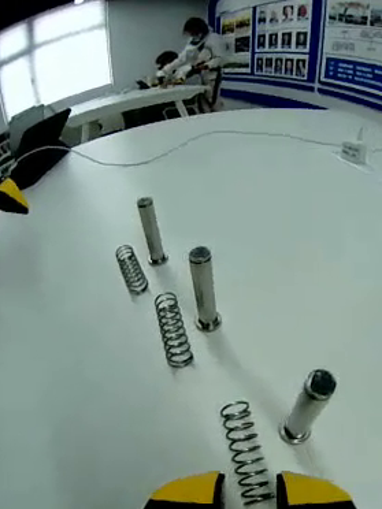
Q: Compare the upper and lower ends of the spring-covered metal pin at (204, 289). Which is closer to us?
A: The upper end.
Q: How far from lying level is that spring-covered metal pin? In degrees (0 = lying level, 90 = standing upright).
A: 89°.
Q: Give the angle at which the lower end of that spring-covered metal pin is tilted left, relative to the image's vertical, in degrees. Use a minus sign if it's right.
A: -7
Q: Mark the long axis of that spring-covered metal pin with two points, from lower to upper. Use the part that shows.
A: (209, 331) and (199, 246)
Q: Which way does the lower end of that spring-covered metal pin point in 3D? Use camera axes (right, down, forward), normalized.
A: [0.12, 0.78, 0.62]
